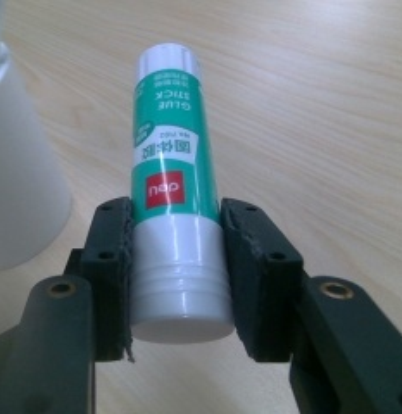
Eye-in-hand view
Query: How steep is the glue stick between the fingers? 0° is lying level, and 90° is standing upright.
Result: 6°
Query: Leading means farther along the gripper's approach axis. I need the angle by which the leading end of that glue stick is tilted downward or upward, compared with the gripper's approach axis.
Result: 39° up
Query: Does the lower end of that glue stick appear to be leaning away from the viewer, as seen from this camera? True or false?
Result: false
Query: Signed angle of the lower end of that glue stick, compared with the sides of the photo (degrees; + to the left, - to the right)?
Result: -3
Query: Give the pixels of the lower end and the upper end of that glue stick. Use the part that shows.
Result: (181, 341) and (164, 44)
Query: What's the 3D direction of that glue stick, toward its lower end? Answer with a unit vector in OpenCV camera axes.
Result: (0.09, 0.84, -0.54)
